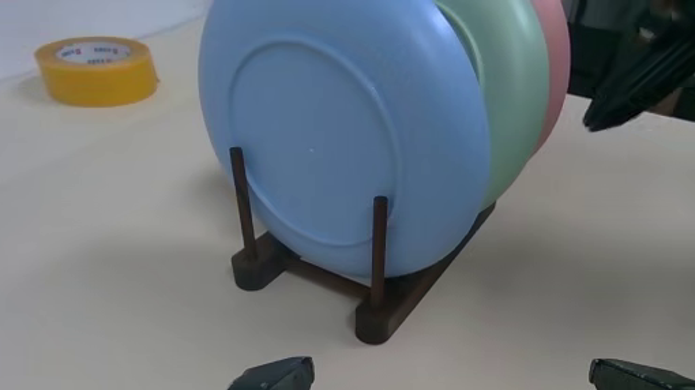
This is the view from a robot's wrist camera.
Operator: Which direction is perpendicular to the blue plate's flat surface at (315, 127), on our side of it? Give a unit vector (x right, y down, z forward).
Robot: (-0.50, 0.41, -0.76)
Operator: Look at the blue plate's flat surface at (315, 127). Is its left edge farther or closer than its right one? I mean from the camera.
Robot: Farther.
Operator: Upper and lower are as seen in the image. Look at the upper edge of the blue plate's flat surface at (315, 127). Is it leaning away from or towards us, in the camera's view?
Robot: Towards.
